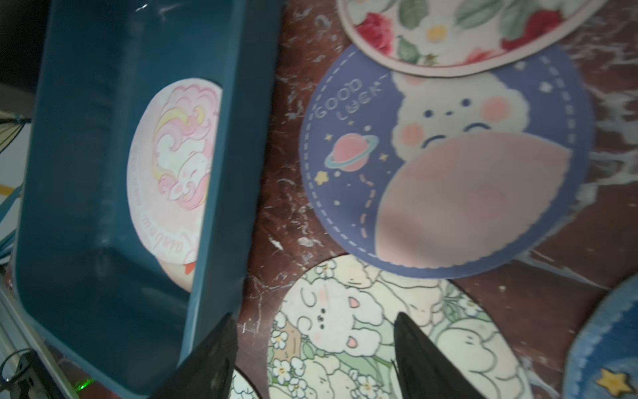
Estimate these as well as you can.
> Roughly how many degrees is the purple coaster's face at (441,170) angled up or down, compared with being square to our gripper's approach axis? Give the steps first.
Normal (right, down, forward): x=-0.34, y=-0.05, z=-0.94
Fingers: x=-0.02, y=-0.46, z=0.89
Result: 30 degrees up
